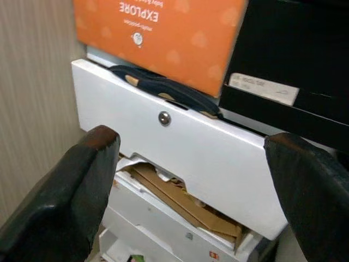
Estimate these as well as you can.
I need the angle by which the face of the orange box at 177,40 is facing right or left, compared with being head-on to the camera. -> 30° left
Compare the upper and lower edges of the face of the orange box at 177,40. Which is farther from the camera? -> Lower
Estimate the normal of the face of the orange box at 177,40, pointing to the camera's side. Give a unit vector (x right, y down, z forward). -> (-0.51, 0.50, -0.70)
